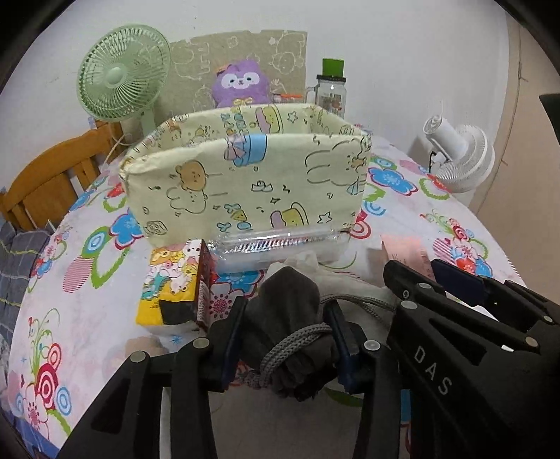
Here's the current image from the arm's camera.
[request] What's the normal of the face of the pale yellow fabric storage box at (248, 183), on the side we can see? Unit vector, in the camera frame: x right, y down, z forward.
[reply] (0.18, 0.65, -0.74)
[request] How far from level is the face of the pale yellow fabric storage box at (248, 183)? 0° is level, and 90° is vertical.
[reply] 90 degrees
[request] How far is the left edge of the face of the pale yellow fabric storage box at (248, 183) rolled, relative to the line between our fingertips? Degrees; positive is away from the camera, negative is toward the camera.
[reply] -11
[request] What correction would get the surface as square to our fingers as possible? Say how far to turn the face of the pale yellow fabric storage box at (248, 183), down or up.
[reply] turn it up by 31 degrees
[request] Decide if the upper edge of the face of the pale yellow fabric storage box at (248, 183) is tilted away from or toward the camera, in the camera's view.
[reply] toward
